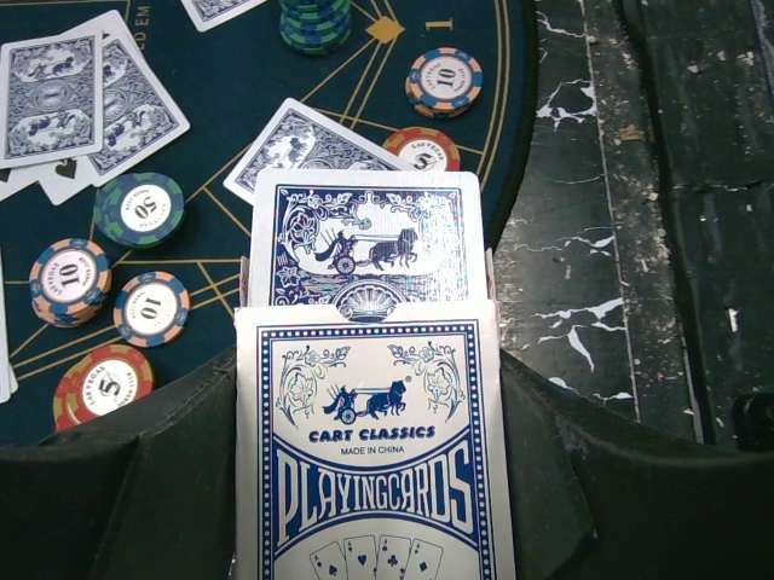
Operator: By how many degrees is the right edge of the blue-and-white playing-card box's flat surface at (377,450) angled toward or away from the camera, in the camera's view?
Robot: 2° away from the camera
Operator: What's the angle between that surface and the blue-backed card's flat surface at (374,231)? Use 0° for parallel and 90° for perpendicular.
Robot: 2°
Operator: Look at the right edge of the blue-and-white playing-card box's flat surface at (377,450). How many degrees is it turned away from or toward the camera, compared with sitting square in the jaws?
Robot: 2° away from the camera
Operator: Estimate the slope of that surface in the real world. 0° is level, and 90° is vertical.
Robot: 3°
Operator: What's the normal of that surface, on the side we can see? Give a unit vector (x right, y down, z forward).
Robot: x=0.05, y=-0.23, z=-0.97
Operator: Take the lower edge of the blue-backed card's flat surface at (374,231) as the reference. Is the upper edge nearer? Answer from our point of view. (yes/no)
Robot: no
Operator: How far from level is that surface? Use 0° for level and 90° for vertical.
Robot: 4°
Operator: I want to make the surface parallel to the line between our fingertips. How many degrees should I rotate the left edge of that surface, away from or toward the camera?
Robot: turn it 2° away from the camera
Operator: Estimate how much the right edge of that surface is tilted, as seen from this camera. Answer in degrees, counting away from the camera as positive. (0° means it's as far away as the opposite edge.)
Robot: 2
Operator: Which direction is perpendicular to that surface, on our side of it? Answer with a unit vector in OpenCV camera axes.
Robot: x=0.06, y=-0.26, z=-0.96
